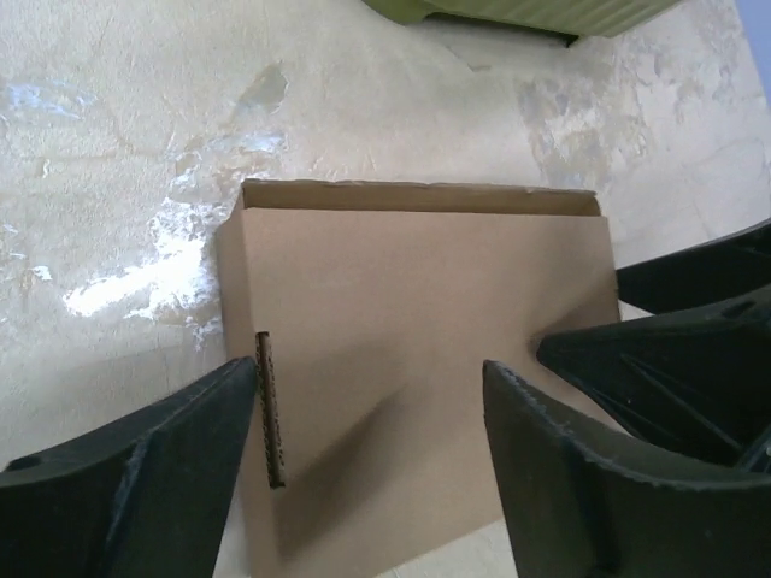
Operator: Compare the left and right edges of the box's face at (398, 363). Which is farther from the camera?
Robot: Right.
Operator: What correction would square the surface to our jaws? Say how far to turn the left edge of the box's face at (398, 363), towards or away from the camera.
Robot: Turn it away from the camera by 31 degrees.
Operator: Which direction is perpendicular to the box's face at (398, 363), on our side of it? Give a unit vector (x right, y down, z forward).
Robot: [0.52, -0.13, -0.85]
